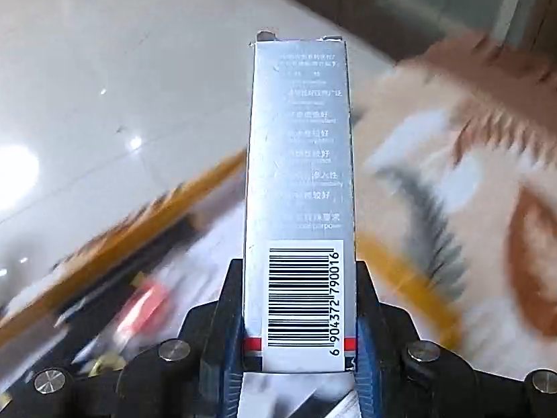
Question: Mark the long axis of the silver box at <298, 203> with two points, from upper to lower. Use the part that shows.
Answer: <296, 32> and <300, 373>

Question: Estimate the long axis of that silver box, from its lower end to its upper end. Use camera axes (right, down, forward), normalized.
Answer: (0.01, -0.95, 0.31)

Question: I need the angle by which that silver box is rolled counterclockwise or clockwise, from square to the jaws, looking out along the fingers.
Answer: 1 degree CCW.

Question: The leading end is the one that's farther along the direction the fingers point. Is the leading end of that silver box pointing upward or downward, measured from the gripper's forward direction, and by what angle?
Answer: 53 degrees up.

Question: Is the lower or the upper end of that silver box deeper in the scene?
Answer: Upper.

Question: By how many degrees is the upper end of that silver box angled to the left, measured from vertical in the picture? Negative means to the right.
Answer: 1

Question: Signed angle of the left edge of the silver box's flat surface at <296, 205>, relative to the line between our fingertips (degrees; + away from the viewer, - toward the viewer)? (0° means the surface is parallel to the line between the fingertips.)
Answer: -2

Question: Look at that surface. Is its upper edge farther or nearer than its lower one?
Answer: Farther.

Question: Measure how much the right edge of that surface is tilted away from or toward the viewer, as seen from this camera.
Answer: 2 degrees away.

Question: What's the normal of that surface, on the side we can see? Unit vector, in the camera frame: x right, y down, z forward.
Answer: (0.00, -0.31, -0.95)

